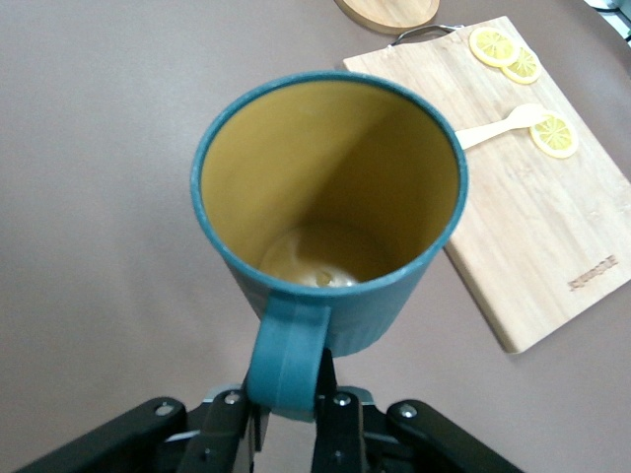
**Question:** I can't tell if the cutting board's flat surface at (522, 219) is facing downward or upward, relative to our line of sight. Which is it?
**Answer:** upward

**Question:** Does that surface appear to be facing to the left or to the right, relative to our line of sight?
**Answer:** to the right

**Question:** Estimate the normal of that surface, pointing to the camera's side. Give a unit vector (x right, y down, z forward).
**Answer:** [0.18, -0.32, -0.93]

